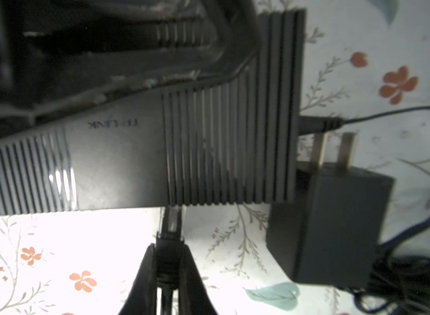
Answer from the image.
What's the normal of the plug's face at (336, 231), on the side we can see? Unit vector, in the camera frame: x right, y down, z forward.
[0.21, 0.22, -0.95]

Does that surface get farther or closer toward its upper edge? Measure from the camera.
Closer

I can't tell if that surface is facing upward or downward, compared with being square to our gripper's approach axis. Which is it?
Up

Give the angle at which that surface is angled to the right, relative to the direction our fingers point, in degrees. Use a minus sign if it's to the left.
-3

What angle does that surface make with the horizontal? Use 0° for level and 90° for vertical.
1 deg

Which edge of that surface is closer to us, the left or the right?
Left

